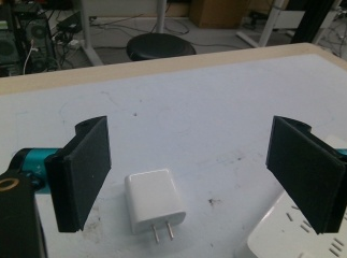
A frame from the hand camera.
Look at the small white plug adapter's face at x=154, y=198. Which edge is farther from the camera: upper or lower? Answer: upper
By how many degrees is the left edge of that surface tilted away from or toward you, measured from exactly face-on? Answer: 4 degrees toward
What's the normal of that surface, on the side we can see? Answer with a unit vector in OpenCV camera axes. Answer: (0.12, -0.71, -0.70)
